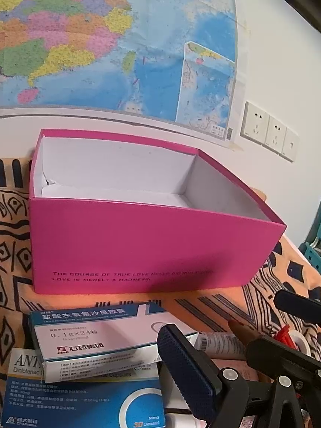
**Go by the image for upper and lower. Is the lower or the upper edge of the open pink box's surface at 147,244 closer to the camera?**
the upper edge

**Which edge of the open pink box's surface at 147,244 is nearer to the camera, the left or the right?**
the left edge

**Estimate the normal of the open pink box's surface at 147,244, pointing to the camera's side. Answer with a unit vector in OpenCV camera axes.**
(0.35, 0.55, -0.76)

